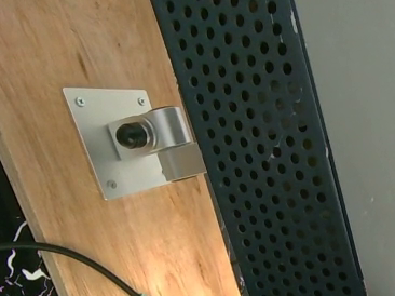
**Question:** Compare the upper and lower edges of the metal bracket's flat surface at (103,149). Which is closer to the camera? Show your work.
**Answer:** Normal (right, down, forward): (0.76, -0.24, -0.60)
Result: lower

